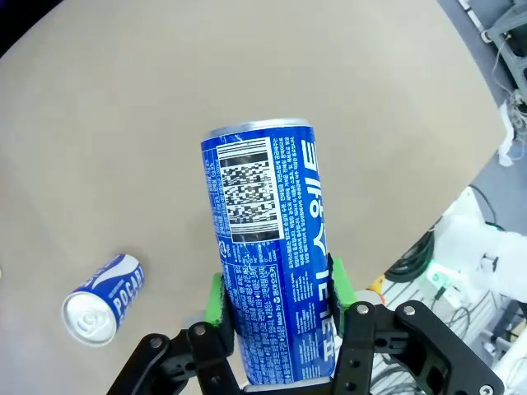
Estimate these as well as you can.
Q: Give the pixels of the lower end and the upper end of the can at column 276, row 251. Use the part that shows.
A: column 293, row 382 and column 259, row 120
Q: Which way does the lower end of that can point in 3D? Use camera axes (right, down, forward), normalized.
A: [0.13, 0.99, 0.04]
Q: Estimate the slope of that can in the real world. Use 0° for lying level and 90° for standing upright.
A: 2 degrees
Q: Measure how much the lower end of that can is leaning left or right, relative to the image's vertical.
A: 7 degrees right
